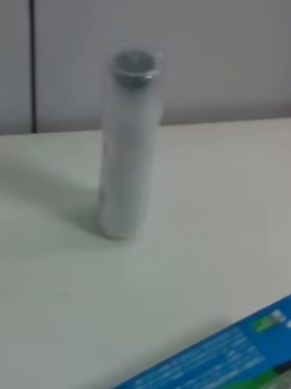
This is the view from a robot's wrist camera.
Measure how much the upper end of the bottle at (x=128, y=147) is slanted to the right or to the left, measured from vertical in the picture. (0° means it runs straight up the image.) to the right by 5°
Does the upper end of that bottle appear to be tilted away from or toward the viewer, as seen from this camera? toward the viewer
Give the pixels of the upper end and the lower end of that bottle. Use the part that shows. (x=137, y=49) and (x=120, y=238)
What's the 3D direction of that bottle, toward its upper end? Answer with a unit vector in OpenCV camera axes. x=0.08, y=-0.72, z=-0.69
